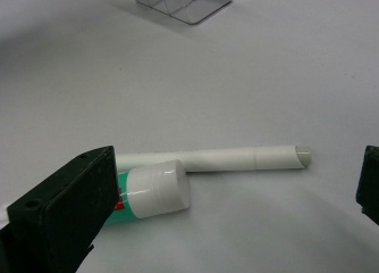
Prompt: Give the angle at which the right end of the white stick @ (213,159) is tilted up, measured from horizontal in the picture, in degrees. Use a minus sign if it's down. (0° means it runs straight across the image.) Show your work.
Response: Ends: right (310,159); left (116,159)
Result: 0

